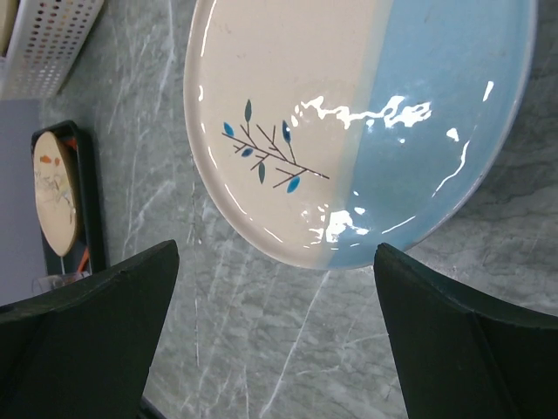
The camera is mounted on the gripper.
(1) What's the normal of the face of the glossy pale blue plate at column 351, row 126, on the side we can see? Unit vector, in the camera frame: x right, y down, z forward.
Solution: x=-0.68, y=0.12, z=-0.72
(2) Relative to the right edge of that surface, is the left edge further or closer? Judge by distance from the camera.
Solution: Further.
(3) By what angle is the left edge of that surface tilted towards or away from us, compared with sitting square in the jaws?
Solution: Away by 41 deg.
